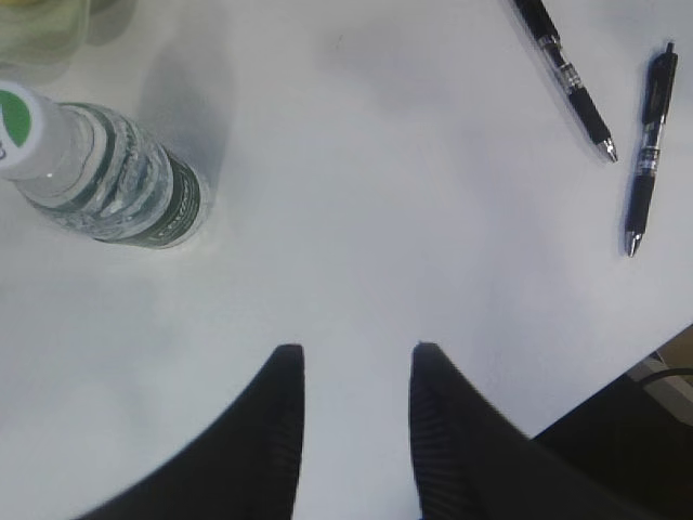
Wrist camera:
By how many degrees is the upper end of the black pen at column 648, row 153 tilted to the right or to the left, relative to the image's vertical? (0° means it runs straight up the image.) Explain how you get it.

Ends: upper column 667, row 42; lower column 630, row 256
Result: 10 degrees right

